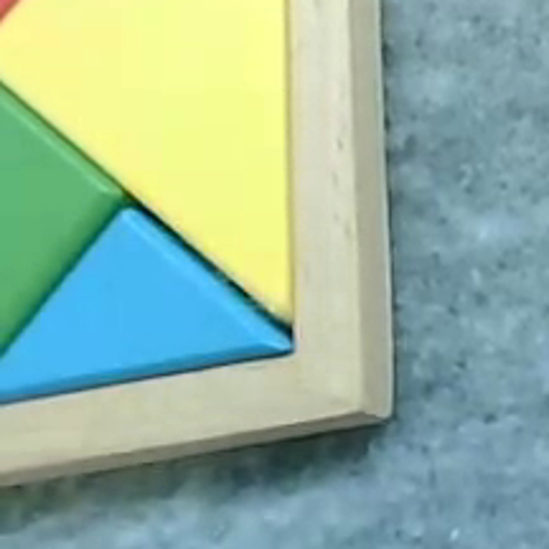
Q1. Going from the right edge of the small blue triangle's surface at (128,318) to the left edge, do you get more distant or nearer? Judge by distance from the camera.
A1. more distant

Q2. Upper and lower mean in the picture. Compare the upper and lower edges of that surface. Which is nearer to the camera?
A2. lower

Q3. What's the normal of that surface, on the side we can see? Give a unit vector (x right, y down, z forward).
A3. (-0.55, -0.23, -0.80)

